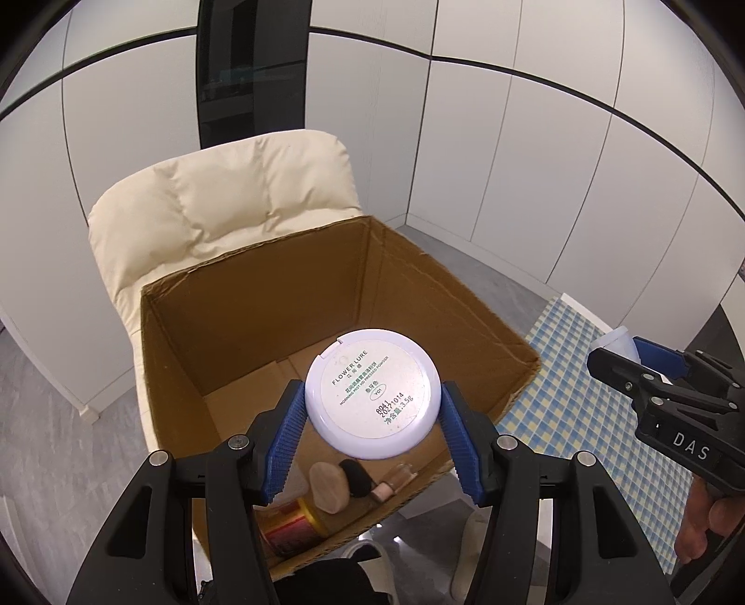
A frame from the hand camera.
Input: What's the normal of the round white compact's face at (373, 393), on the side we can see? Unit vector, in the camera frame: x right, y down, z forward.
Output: (0.00, -0.51, -0.86)
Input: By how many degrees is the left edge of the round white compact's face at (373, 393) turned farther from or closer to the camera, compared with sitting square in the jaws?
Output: farther by 1 degree
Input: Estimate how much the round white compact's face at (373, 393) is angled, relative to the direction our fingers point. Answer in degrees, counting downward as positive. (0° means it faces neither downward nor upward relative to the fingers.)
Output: -43
